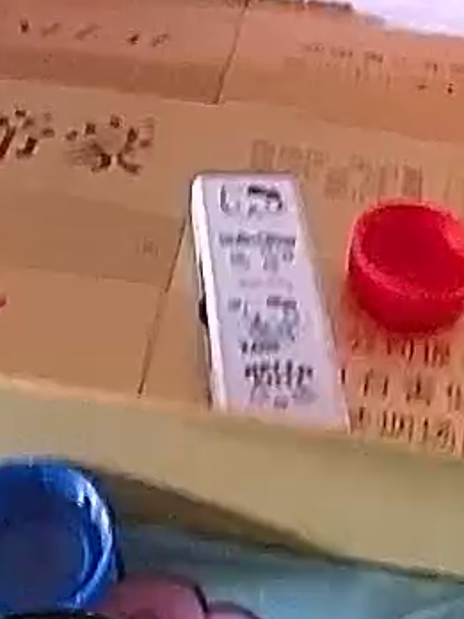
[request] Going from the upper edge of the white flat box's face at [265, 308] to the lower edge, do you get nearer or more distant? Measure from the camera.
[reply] Nearer
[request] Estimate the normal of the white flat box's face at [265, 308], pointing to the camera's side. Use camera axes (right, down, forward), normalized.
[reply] x=0.05, y=-0.71, z=-0.70
